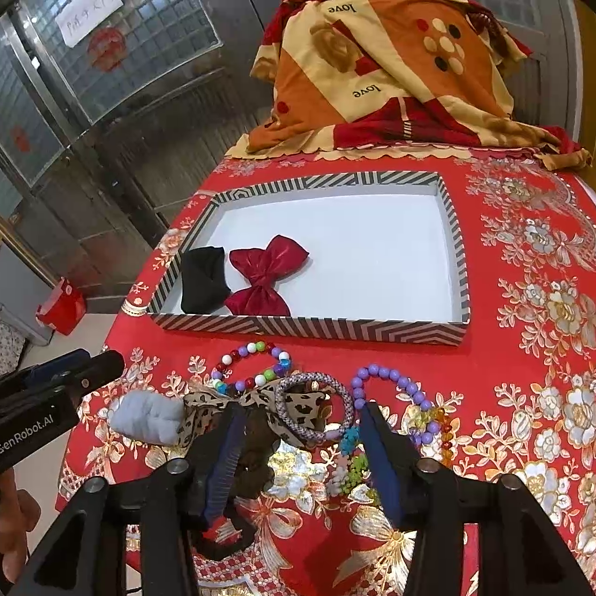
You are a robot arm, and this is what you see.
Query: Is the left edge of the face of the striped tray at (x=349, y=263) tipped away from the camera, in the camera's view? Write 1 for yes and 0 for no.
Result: 1
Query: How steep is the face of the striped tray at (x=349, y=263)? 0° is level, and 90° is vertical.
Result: 1 deg
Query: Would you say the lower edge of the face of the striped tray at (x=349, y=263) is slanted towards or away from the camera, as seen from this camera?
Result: towards
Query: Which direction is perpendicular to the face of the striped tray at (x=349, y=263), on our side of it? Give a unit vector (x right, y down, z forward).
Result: (-0.28, -0.59, -0.76)
